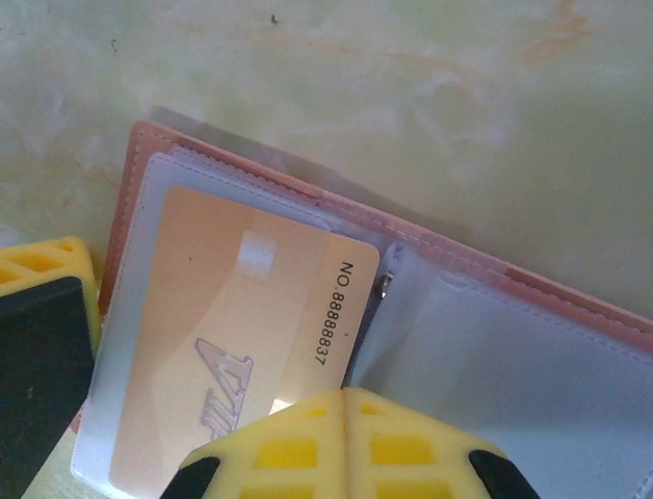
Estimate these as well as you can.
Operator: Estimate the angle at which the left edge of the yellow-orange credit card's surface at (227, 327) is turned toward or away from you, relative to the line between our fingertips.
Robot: away from me by 13°
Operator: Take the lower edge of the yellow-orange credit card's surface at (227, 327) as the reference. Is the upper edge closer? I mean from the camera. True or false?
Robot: true
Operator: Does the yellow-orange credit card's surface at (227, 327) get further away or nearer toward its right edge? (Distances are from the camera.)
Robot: nearer
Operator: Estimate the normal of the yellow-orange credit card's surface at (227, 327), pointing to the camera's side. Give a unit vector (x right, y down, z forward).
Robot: x=-0.25, y=0.07, z=-0.97
